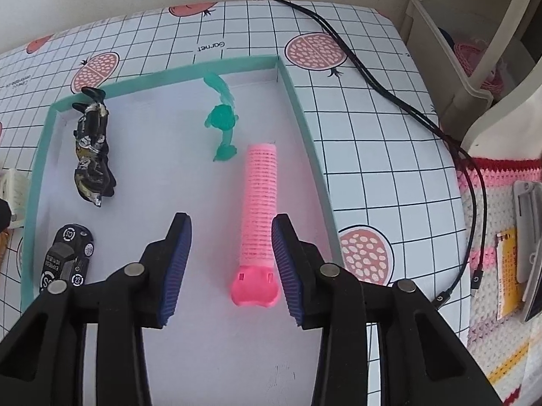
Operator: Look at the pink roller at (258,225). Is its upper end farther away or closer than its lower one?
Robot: farther away
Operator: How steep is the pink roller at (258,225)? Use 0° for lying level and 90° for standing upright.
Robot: 3°
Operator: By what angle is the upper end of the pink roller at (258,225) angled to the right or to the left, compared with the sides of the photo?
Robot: 3° to the right
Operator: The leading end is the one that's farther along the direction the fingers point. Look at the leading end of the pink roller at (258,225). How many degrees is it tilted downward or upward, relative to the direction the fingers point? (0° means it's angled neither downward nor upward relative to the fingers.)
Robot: 44° upward
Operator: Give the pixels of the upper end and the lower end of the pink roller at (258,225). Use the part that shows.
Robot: (261,144) and (253,306)
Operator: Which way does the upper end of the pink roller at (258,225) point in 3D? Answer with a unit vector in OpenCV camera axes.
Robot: (0.01, -0.94, 0.34)
